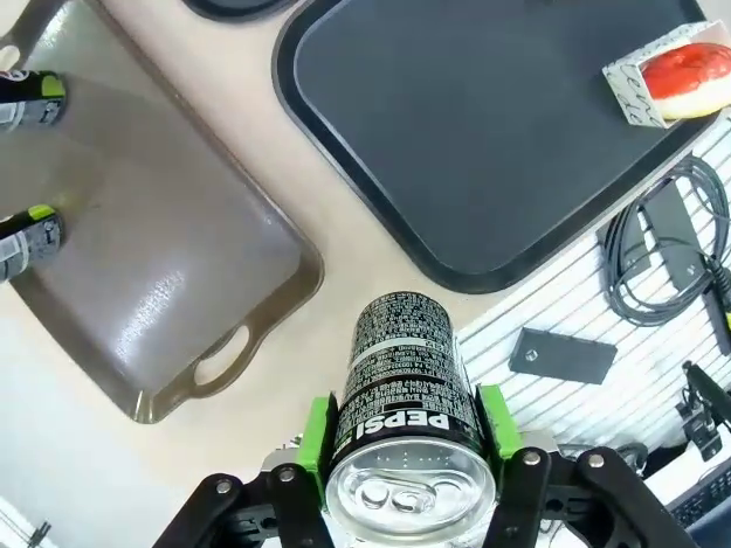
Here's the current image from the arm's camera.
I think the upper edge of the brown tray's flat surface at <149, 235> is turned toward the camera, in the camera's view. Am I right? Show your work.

Normal (right, down, forward): (-0.05, 0.36, -0.93)
Result: Yep

